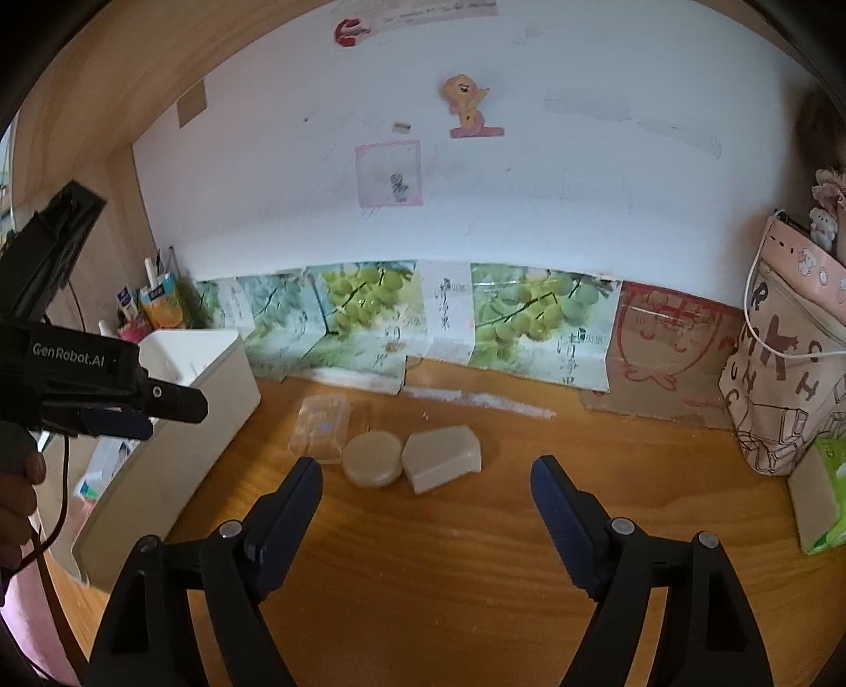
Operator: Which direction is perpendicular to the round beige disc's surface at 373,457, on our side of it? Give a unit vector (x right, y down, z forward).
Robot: (-0.11, -0.83, -0.55)
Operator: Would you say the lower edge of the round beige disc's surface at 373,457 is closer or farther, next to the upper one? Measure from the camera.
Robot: Closer
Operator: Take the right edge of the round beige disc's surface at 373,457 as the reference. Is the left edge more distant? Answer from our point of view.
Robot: Yes
